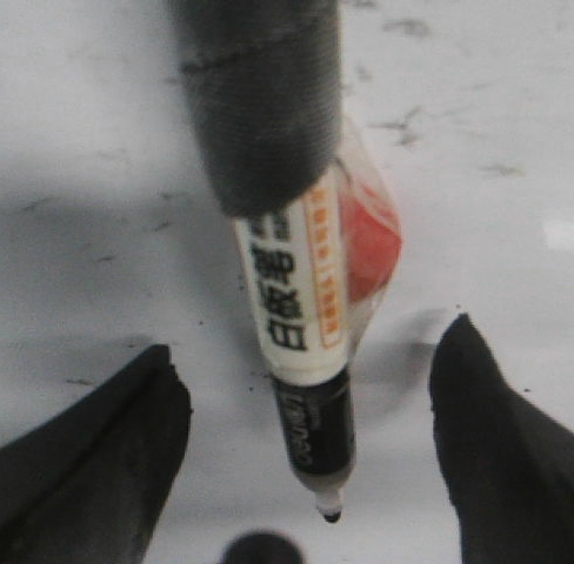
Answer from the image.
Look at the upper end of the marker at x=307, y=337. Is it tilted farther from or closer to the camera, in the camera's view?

Closer

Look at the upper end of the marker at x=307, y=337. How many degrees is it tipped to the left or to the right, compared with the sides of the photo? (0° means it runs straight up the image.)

Left by 7°

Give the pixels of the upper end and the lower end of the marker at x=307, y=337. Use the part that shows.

x=285, y=169 and x=331, y=522

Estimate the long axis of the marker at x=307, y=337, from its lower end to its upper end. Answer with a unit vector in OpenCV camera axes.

[-0.11, -0.75, -0.66]

